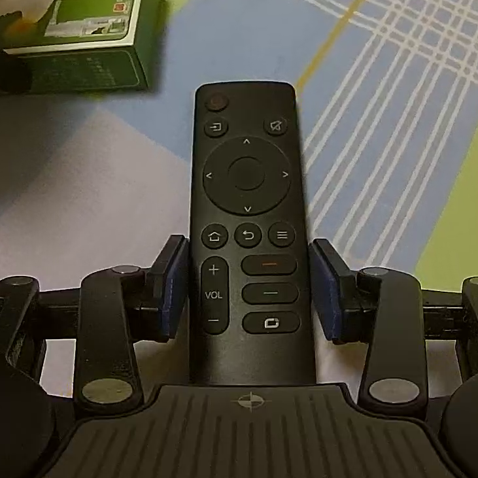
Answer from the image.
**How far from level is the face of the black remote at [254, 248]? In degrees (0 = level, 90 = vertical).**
4 degrees

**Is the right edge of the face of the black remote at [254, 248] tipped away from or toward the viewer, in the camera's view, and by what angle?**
1 degree toward

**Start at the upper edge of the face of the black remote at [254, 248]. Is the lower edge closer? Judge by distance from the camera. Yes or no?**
yes

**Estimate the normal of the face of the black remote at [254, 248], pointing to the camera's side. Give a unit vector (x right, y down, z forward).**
x=-0.04, y=-0.32, z=-0.95

